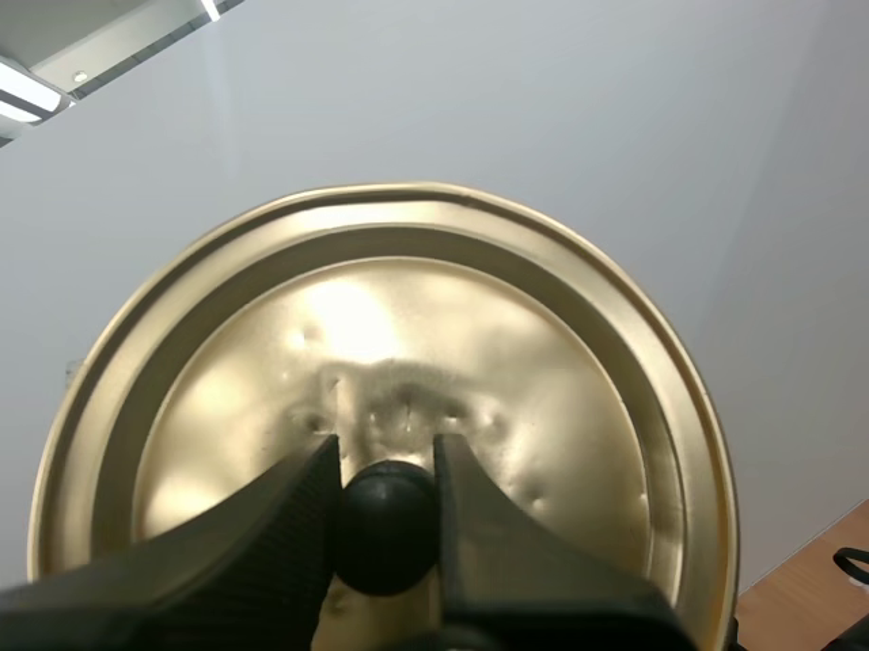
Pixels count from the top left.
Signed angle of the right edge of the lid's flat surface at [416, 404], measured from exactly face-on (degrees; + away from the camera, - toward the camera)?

-4

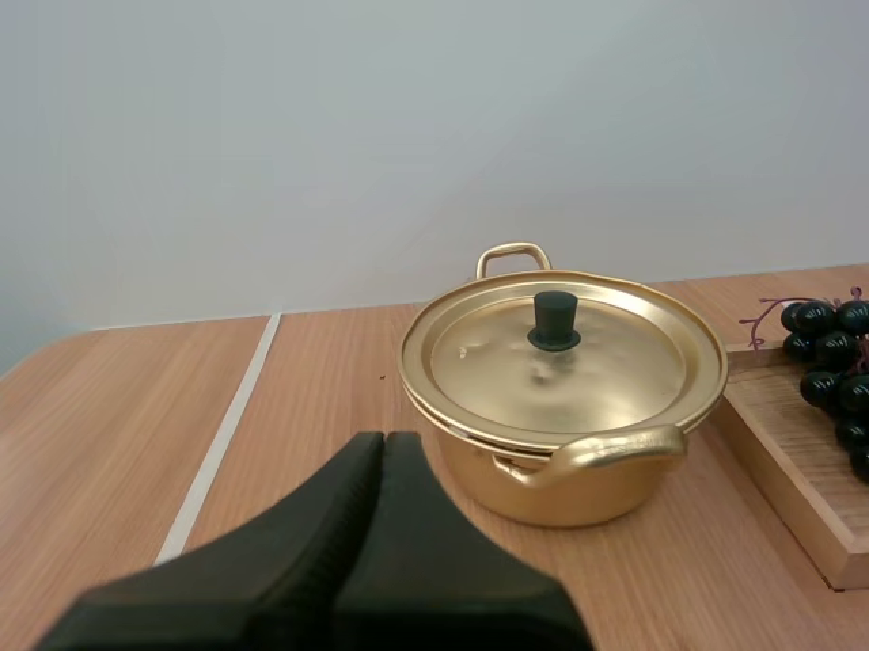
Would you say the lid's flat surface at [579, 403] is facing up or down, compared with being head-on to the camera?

up

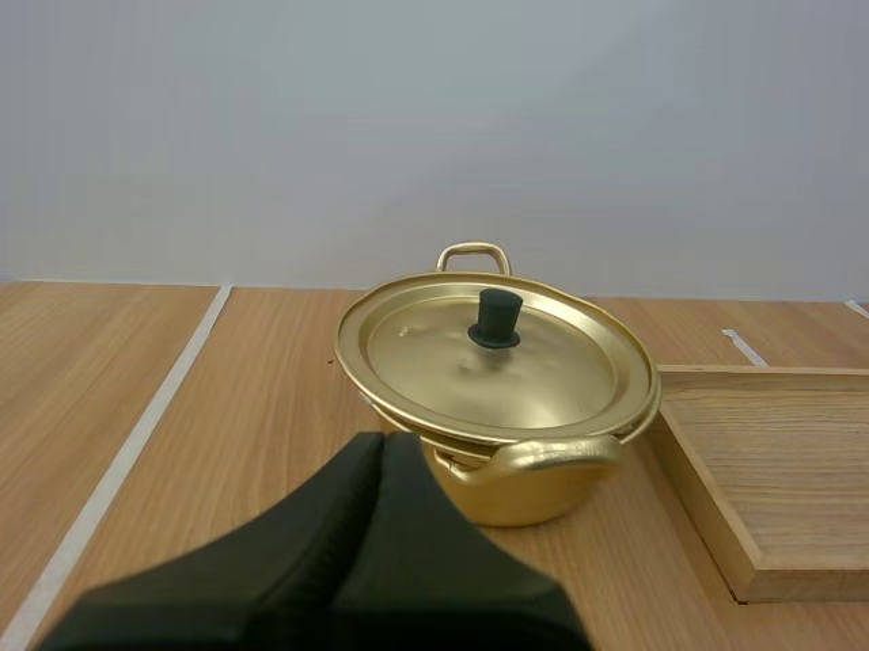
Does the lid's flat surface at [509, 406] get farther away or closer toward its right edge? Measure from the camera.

farther away

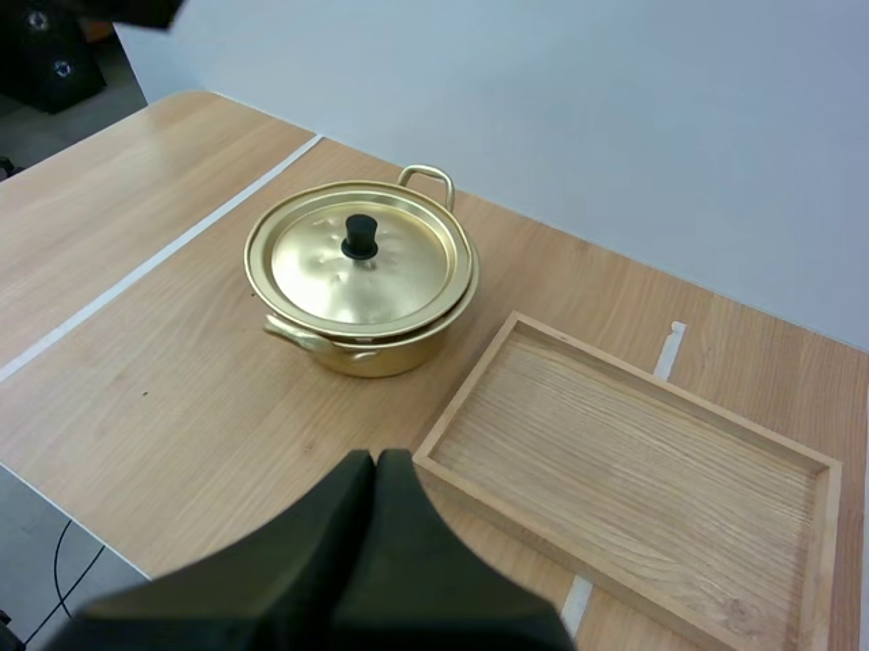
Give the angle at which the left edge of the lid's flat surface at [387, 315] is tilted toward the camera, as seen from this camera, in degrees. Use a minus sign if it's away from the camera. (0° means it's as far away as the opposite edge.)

0

